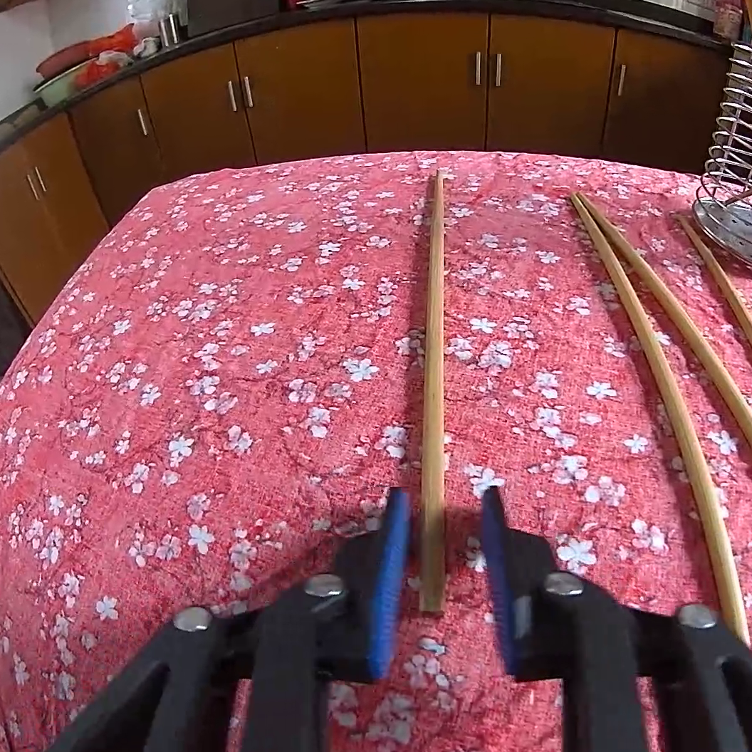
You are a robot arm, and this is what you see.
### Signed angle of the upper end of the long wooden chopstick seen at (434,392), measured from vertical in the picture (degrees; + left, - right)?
-1

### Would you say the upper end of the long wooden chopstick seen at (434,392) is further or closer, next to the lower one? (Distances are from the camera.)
further

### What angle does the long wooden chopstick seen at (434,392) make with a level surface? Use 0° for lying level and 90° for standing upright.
0 degrees

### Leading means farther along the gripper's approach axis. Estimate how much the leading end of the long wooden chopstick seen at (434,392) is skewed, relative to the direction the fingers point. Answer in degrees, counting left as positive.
0

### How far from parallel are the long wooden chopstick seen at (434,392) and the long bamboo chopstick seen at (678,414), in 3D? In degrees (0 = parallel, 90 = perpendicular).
1 degree

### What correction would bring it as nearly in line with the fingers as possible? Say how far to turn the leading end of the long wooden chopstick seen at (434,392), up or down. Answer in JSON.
{"turn": "down", "degrees": 36}

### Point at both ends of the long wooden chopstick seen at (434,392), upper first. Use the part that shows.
(438,171) and (432,612)

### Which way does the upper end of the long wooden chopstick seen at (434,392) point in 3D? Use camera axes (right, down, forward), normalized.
x=0.10, y=-0.76, z=0.65

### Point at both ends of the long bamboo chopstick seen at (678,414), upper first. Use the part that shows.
(574,195) and (739,646)

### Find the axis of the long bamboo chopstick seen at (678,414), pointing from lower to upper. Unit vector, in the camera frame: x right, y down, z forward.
x=0.08, y=-0.76, z=0.64

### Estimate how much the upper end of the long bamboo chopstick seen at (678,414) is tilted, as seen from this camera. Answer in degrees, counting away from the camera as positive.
40

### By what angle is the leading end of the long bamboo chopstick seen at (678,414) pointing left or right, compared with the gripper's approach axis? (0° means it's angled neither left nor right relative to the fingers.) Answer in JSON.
{"direction": "left", "degrees": 1}

